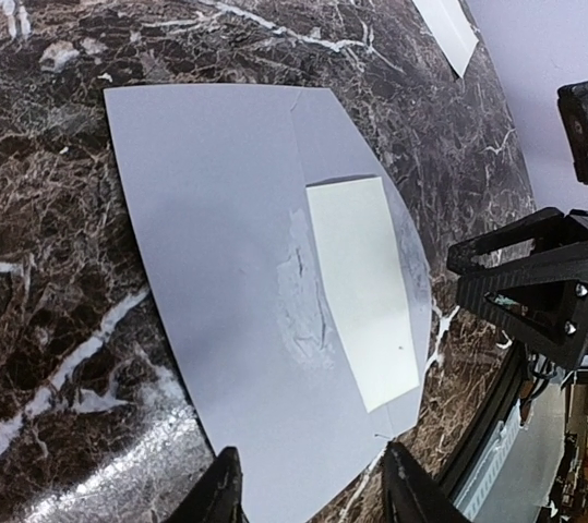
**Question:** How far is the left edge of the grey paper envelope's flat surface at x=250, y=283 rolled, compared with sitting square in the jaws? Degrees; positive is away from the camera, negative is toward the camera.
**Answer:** -43

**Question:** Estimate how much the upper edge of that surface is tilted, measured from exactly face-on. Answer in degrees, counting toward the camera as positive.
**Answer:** -3

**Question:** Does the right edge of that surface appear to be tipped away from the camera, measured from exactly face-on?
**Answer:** yes

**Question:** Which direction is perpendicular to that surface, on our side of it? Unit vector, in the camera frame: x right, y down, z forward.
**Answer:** (0.64, -0.09, -0.76)

